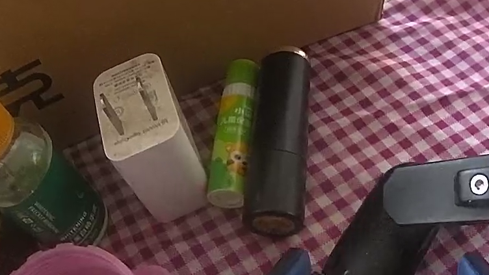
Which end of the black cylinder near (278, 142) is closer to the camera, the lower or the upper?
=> lower
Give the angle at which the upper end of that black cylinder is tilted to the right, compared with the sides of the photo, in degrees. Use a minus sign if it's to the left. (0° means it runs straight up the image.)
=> 5
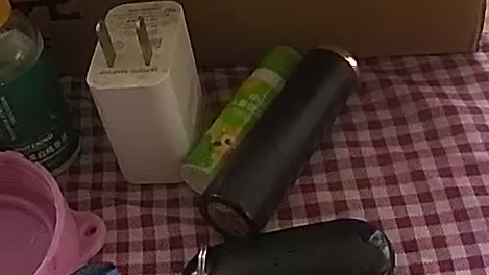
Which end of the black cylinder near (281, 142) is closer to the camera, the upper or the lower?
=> lower
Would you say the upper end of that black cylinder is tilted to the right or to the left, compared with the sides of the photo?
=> right
